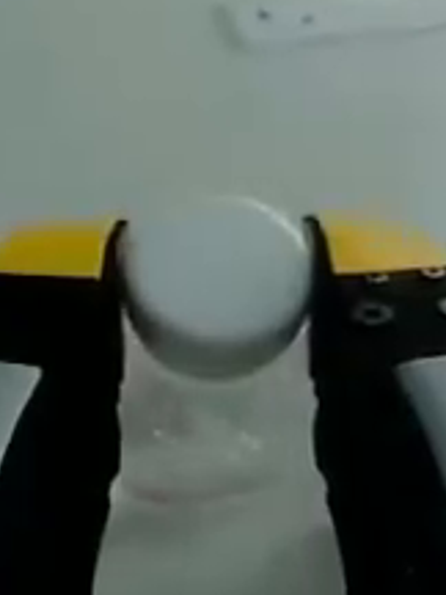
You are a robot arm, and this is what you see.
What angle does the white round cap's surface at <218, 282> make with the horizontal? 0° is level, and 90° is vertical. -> 23°
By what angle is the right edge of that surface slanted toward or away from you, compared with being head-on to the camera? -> 5° toward me
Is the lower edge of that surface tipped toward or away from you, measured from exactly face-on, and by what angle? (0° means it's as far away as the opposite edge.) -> 8° toward me
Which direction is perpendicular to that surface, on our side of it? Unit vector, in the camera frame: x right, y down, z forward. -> (-0.08, -0.11, -0.99)
